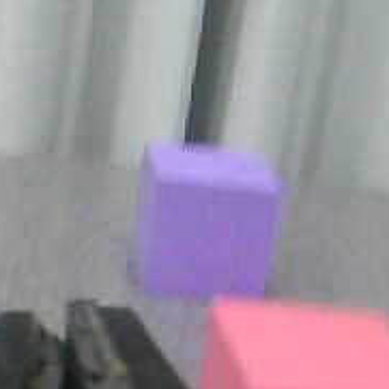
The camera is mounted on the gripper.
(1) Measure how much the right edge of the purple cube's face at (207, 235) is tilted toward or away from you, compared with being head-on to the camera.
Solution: 10 deg away
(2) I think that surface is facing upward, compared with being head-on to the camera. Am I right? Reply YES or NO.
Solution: NO
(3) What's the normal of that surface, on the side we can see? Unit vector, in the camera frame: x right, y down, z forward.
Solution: [0.16, 0.33, -0.93]
